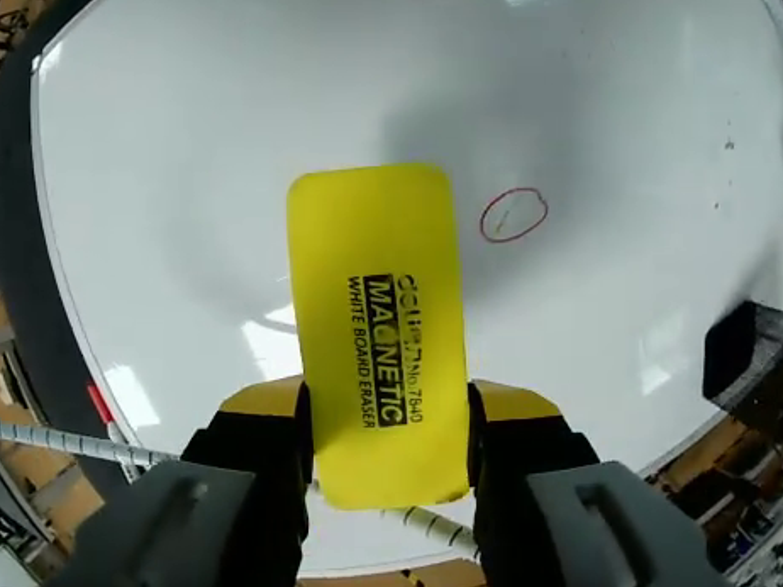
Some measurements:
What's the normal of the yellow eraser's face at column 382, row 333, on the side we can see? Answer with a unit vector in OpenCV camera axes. (0.00, 0.05, -1.00)
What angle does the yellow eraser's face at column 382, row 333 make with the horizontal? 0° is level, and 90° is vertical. 11 degrees
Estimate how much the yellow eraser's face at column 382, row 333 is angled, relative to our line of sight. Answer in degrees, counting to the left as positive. 2
